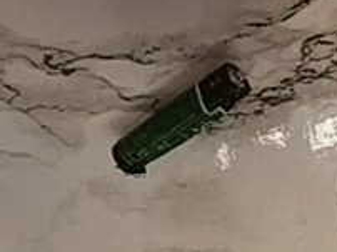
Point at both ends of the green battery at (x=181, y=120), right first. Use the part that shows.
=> (x=244, y=75) and (x=116, y=164)
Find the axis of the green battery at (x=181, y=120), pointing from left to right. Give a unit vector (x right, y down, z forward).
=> [0.72, -0.51, -0.47]
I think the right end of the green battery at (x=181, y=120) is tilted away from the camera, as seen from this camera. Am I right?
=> no
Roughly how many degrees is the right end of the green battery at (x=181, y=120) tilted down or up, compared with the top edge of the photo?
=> 35 degrees up
